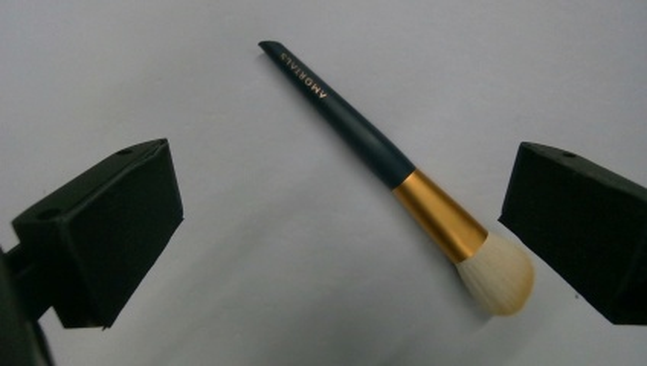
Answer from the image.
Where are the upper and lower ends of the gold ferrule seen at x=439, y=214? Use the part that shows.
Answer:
x=405, y=179 and x=475, y=251
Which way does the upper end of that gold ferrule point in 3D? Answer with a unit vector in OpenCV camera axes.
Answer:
(-0.68, -0.72, 0.10)
